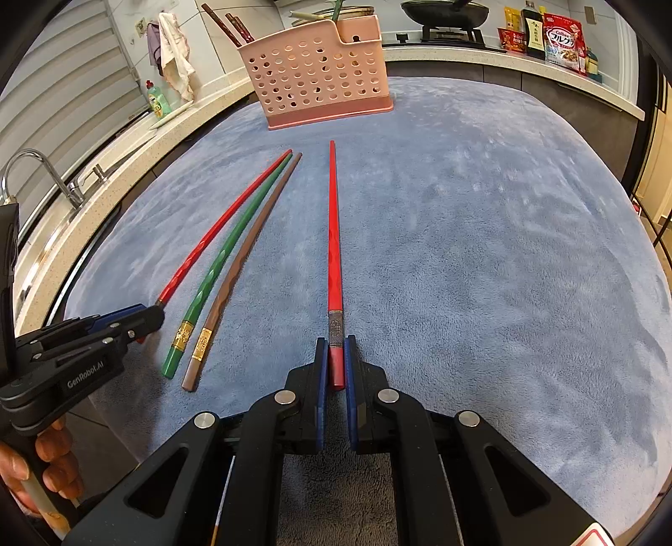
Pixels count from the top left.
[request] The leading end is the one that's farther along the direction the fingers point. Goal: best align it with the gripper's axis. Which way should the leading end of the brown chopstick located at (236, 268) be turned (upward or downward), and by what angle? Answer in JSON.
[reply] {"turn": "down", "degrees": 41}
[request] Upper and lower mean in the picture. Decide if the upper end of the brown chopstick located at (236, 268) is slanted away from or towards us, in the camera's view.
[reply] away
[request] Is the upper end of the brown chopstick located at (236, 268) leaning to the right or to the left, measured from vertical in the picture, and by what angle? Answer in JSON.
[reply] {"direction": "right", "degrees": 26}
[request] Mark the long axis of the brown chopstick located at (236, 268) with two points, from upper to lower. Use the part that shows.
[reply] (301, 153) and (187, 390)
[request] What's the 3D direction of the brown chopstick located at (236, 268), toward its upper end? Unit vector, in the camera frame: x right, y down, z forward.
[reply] x=0.19, y=-0.80, z=0.57
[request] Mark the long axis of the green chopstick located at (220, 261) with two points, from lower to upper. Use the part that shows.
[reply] (166, 377) and (290, 153)
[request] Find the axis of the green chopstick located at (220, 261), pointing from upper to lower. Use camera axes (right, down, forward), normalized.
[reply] x=-0.23, y=0.80, z=-0.56
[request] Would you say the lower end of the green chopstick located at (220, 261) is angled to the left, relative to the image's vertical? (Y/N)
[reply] Y
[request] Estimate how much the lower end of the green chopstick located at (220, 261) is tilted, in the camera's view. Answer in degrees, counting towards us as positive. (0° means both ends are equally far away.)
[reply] 34
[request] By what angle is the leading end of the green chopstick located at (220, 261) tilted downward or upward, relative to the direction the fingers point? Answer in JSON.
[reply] {"direction": "up", "degrees": 42}
